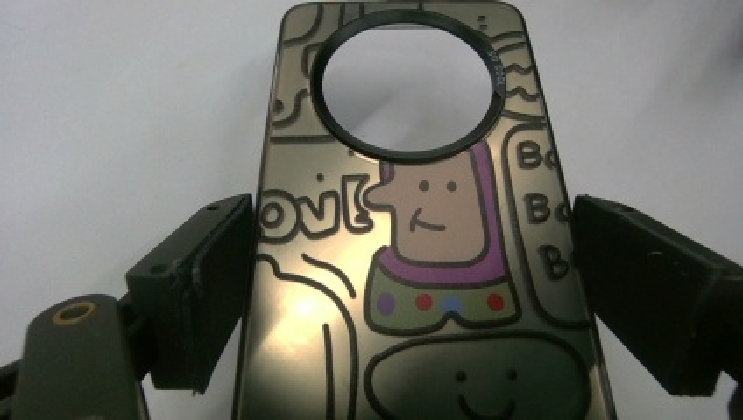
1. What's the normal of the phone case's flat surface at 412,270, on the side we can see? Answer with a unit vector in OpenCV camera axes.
(-0.01, -0.40, -0.92)
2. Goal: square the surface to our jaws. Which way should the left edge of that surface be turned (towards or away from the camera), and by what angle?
Turn it 1 deg towards the camera.
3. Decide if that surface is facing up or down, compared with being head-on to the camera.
Up.
